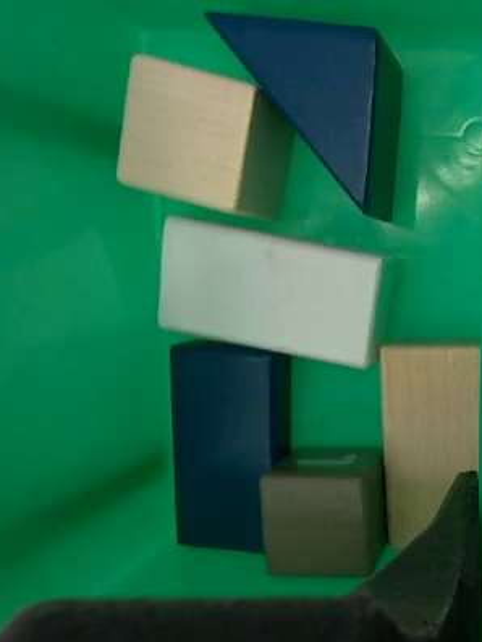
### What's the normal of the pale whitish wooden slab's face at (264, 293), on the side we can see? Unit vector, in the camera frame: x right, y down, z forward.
[-0.48, 0.07, -0.88]

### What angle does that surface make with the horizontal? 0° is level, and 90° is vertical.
3°

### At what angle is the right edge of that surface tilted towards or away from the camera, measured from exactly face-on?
27° towards the camera

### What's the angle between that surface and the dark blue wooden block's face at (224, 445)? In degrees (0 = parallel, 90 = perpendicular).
4°

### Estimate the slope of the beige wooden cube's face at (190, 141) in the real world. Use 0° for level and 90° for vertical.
4°

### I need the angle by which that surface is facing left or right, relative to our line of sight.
32° left

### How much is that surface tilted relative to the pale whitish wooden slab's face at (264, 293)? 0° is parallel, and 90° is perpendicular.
2°

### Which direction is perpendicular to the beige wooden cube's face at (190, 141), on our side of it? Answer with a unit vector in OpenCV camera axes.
[-0.48, 0.04, -0.88]

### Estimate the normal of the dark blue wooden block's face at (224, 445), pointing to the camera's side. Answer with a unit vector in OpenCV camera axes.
[-0.43, 0.04, -0.90]

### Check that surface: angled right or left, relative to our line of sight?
Left

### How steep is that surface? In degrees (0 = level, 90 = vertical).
2°

